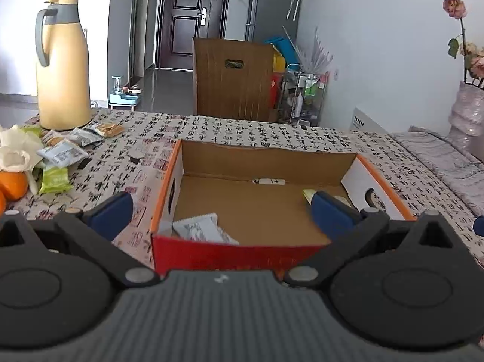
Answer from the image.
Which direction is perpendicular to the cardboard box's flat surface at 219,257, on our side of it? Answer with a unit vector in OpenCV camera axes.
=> [0.05, 0.59, -0.81]
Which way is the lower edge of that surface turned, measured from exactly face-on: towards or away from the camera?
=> Away.
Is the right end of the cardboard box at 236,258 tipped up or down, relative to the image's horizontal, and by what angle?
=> Down by 2 deg.
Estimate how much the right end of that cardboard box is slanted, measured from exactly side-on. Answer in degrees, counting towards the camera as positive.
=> -6
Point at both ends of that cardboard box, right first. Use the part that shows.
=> 322,256 and 151,251
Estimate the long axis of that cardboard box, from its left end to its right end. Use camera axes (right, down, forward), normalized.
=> [0.99, 0.05, 0.10]
